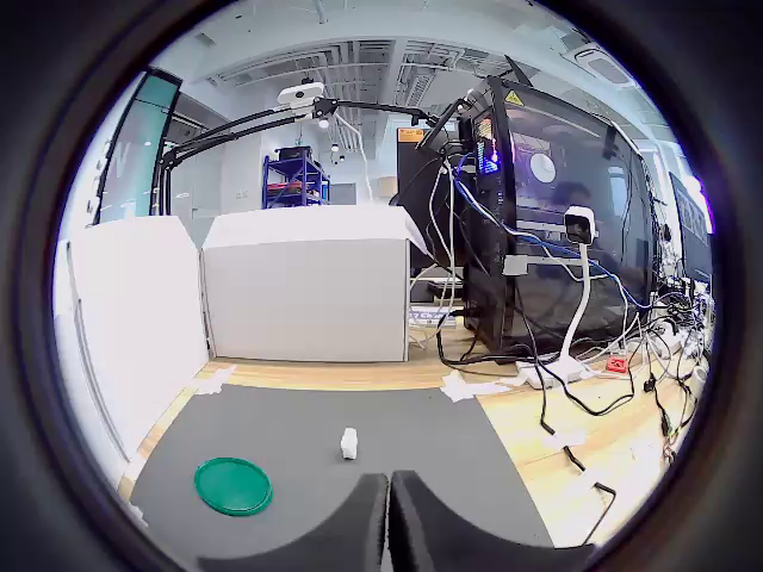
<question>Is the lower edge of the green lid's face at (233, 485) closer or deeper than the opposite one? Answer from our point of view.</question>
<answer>closer</answer>
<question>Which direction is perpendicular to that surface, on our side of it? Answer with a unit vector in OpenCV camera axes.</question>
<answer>[-0.03, -0.98, -0.21]</answer>
